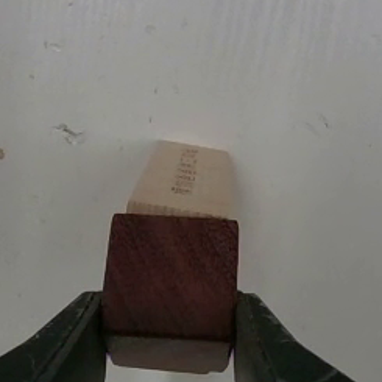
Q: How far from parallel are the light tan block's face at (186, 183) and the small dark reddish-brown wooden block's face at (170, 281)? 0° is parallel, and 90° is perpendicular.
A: 50 degrees
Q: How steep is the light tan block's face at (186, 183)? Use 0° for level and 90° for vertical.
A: 90 degrees
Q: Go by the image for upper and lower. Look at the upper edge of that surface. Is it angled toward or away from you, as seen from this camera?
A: away from me
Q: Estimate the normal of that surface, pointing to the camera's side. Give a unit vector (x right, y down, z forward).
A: (0.13, -0.95, -0.27)
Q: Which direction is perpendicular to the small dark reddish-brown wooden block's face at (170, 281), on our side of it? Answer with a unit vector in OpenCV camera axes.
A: (0.03, -0.41, -0.91)
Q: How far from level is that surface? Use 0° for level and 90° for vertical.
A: 40 degrees
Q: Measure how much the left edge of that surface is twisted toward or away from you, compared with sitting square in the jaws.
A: toward me by 2 degrees
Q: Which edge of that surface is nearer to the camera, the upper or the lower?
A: the lower edge
